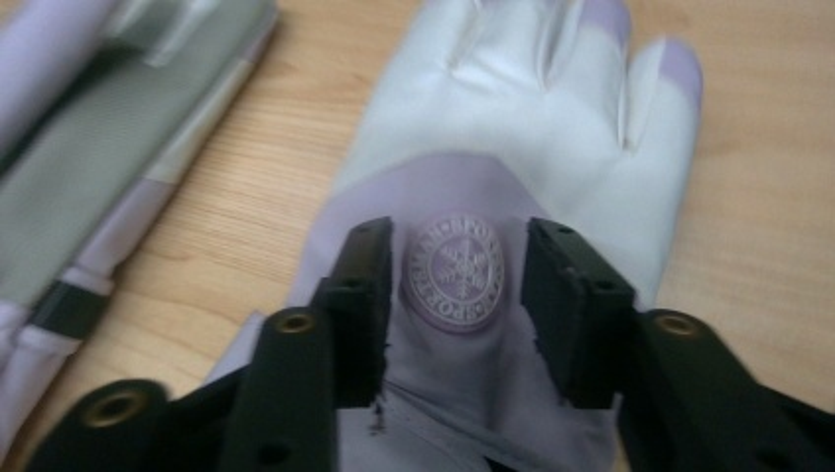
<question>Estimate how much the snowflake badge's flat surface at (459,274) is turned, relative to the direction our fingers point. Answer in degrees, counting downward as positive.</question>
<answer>-29</answer>
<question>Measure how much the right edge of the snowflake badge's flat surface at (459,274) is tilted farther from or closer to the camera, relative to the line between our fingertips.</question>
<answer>Closer to the camera by 6 degrees.</answer>
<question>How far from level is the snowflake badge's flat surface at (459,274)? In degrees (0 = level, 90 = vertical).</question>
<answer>11 degrees.</answer>
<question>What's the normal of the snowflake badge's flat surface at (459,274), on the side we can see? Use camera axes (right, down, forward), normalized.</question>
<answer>(-0.10, -0.21, -0.97)</answer>
